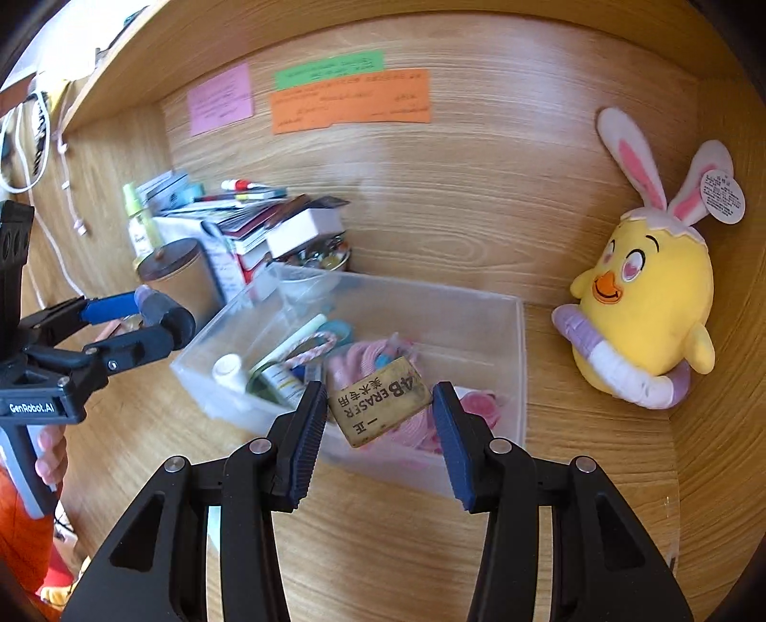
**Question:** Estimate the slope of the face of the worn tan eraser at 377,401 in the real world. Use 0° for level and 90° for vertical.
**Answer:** 20°.

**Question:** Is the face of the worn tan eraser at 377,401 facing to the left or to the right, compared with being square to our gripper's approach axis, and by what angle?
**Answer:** To the right by 1°.

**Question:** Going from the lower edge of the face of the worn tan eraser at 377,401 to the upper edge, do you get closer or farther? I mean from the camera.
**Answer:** Farther.

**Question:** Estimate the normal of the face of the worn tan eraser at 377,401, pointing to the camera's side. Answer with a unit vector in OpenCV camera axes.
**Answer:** (0.03, -0.53, -0.85)

